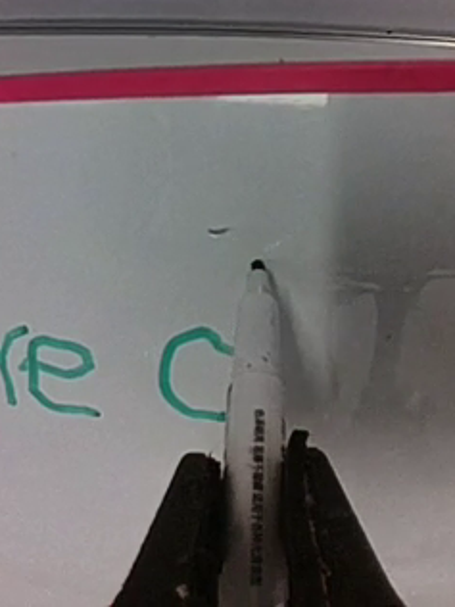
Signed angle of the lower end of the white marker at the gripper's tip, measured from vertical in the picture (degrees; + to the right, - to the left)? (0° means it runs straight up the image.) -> -2
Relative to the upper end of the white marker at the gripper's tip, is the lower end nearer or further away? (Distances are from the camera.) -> Nearer
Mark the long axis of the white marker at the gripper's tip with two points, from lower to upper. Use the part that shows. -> (x=248, y=606) and (x=260, y=262)
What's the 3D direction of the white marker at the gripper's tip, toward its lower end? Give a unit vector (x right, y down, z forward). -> x=-0.06, y=0.53, z=-0.84
